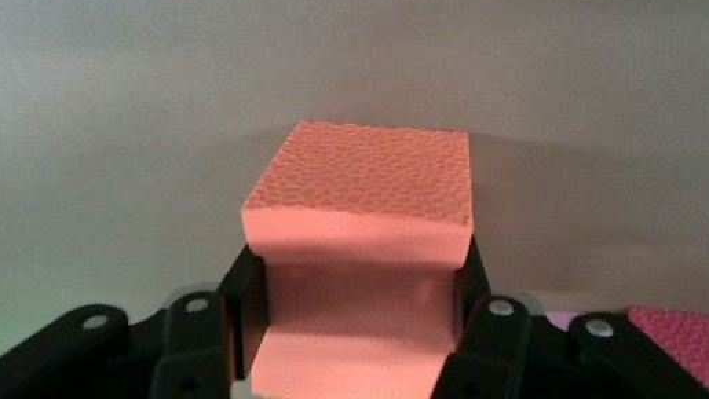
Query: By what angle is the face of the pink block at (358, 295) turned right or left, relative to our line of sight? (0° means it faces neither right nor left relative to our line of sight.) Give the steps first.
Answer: Normal (right, down, forward): (-0.16, 0.50, -0.85)
Result: 11 degrees left.
